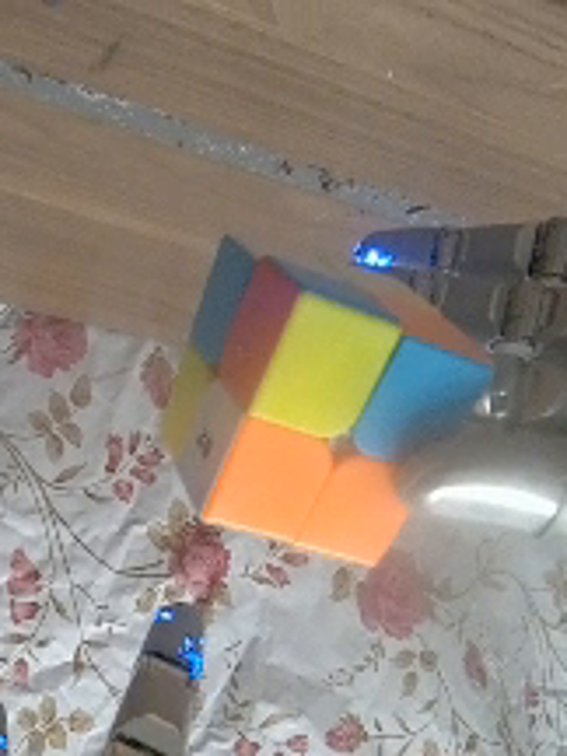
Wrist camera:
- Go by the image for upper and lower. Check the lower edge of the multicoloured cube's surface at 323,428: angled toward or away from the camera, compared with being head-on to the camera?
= Away.
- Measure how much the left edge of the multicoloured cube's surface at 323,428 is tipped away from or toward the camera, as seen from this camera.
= Toward by 17 degrees.
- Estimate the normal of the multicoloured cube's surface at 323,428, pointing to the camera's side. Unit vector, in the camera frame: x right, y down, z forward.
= [0.23, 0.34, -0.91]
